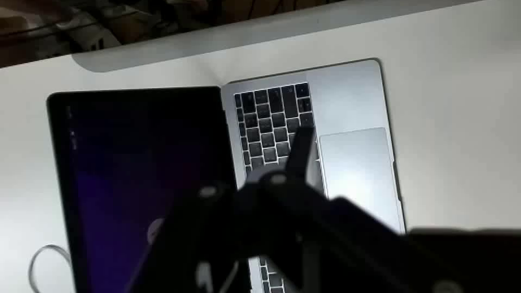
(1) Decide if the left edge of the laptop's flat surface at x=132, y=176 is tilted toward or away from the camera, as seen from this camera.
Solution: toward the camera
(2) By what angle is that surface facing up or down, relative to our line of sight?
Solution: up by 2°
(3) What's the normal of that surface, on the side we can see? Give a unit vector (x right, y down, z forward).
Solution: x=0.81, y=-0.08, z=-0.58
